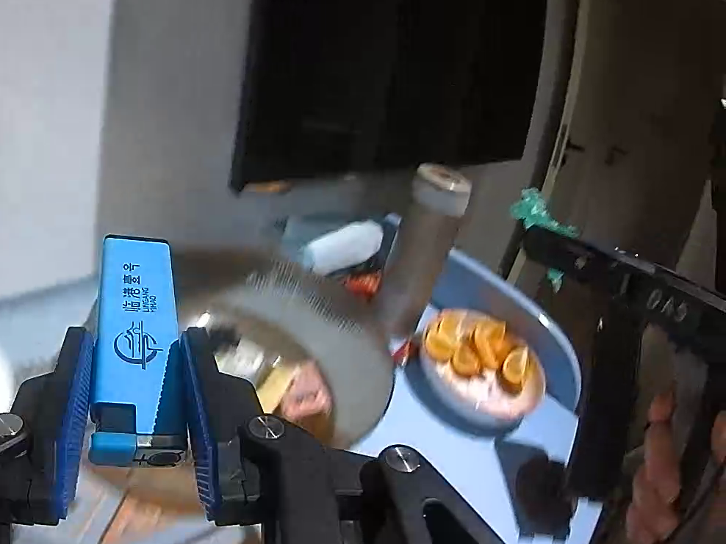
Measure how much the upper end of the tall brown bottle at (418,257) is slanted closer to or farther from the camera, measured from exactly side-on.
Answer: 24 degrees closer to the camera.
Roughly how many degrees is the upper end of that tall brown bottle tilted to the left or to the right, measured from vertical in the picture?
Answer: 21 degrees to the right.
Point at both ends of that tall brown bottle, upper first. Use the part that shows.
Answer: (447,167) and (380,344)
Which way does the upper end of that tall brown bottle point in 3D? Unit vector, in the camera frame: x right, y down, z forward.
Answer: [0.30, -0.84, -0.45]
